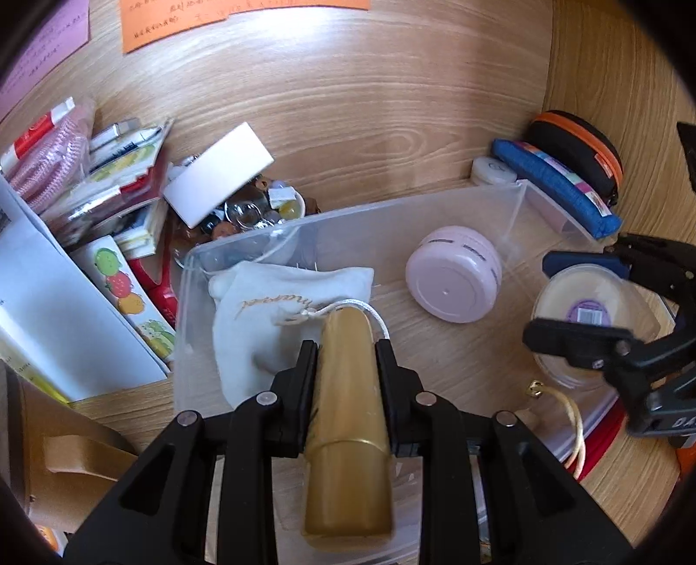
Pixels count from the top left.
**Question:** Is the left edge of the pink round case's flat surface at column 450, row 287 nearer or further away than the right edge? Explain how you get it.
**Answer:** Normal (right, down, forward): x=-0.49, y=0.66, z=-0.57
Result: Further away

